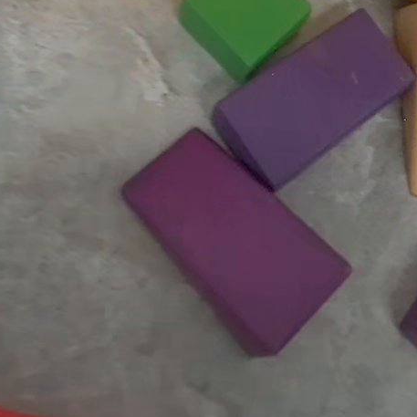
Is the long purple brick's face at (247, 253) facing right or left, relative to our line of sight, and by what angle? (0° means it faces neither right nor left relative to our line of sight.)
9° left
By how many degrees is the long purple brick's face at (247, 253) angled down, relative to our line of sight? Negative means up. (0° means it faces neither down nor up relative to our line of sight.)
-17
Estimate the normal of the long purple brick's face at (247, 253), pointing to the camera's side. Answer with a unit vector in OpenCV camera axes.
[-0.20, -0.36, -0.91]
